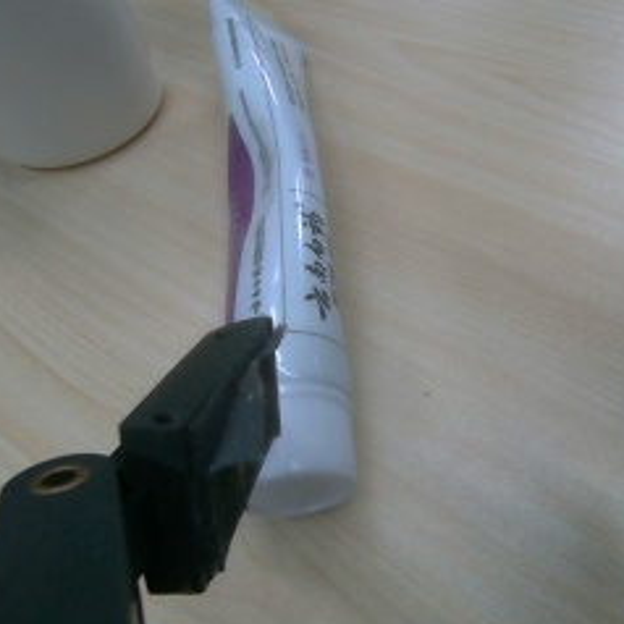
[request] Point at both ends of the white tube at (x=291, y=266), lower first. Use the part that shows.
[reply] (x=330, y=509) and (x=249, y=0)
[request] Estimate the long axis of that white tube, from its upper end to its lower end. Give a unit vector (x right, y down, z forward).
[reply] [0.14, 0.80, -0.58]
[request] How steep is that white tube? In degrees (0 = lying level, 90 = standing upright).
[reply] 2 degrees.
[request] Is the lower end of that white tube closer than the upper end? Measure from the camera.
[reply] Yes.
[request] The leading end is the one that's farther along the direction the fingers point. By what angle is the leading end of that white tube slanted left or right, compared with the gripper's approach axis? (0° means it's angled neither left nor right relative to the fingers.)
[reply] Left by 17 degrees.
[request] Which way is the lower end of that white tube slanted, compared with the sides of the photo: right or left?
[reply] Right.
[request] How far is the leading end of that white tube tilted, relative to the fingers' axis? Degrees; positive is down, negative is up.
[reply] -38
